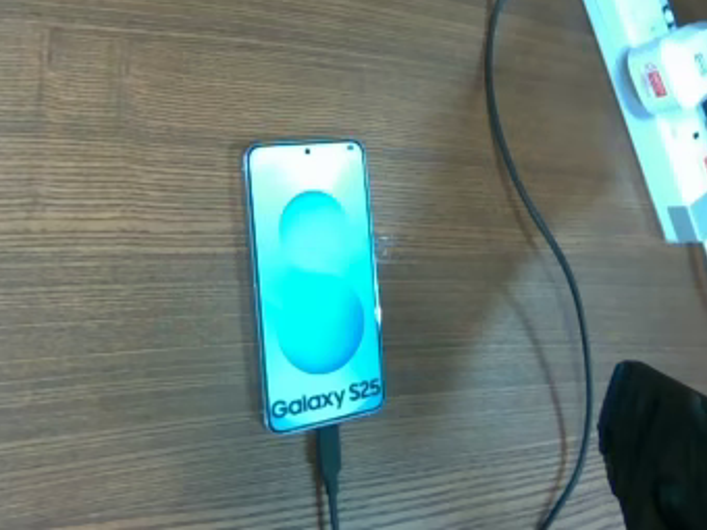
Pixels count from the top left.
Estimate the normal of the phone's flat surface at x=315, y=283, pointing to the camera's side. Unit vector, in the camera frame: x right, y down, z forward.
[0.50, 0.05, -0.87]

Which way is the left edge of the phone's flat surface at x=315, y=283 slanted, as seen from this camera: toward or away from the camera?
toward

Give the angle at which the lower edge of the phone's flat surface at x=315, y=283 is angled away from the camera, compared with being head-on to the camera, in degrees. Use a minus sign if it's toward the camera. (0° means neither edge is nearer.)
5

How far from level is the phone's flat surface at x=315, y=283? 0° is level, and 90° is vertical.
2°

